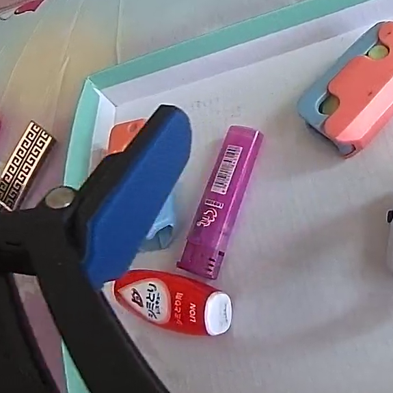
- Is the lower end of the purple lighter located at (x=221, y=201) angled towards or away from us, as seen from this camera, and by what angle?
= Towards us by 12 degrees
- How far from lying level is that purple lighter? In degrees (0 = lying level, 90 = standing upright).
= 1 degree
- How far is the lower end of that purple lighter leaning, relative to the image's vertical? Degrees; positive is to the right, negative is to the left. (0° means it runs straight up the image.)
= -20
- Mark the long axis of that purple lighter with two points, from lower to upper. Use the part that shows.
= (x=195, y=276) and (x=249, y=126)
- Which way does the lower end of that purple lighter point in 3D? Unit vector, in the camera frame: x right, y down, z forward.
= [-0.37, 0.91, -0.19]
